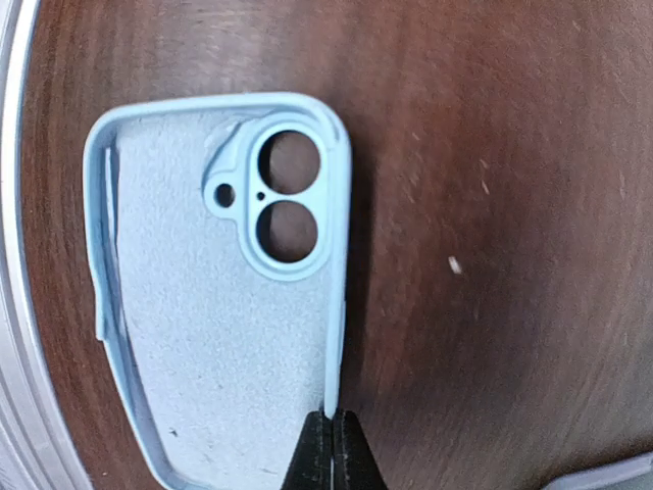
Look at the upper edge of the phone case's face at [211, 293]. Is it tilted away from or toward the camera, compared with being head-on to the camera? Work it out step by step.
Normal (right, down, forward): [-0.08, 0.23, -0.97]
Result: toward

